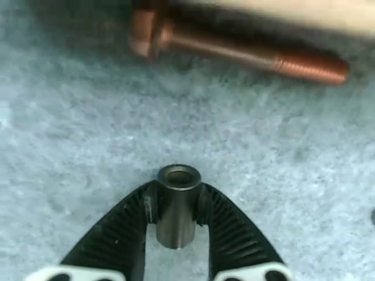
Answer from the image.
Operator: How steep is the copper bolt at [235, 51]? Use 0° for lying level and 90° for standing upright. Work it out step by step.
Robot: Ends: right [347, 76]; left [130, 27]
Axis, left to right (right, down, forward): [0.96, 0.12, 0.24]
Up: [0.05, 0.53, -0.85]
Result: 5°.
